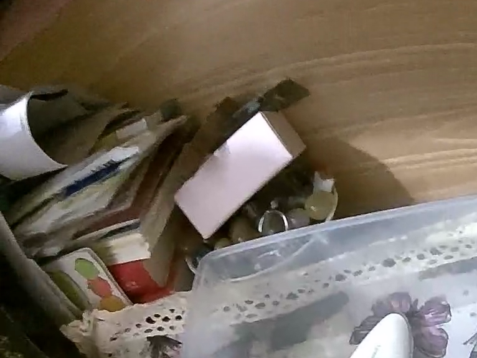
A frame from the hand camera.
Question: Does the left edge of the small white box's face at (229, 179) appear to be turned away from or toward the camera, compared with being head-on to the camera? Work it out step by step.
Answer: Normal (right, down, forward): x=-0.20, y=0.23, z=-0.95
Result: away from the camera

